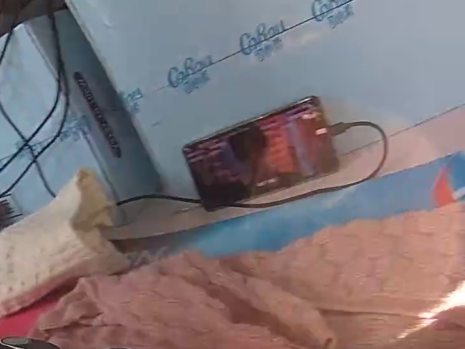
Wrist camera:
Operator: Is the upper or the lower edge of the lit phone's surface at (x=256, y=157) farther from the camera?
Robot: Lower
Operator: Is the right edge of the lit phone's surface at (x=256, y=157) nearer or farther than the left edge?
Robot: Nearer
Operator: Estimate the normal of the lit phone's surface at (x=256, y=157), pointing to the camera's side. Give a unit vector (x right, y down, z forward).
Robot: [-0.22, 0.20, -0.95]
